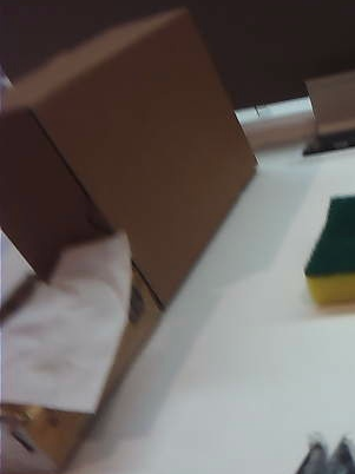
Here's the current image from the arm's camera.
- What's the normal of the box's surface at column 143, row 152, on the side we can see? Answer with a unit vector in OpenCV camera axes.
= x=0.79, y=-0.14, z=-0.59
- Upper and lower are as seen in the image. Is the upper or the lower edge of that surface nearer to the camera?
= The lower edge
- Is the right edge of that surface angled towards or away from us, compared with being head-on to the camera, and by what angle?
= 52 degrees away from us
